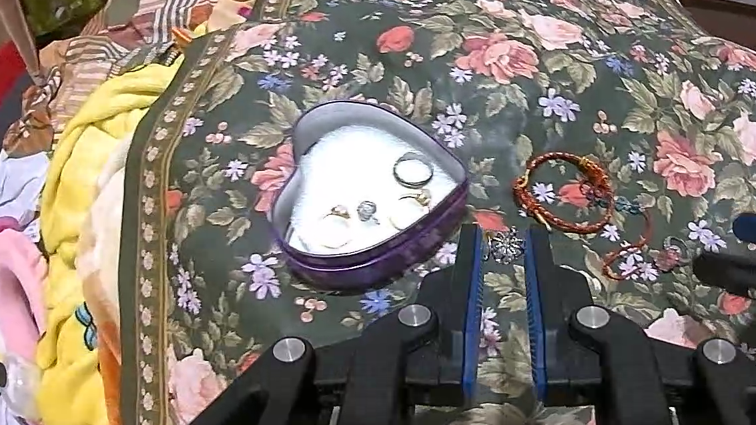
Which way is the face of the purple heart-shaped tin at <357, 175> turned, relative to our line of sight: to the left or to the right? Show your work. Normal (right, down, forward): x=-0.14, y=-0.57, z=-0.81
Result: To the left
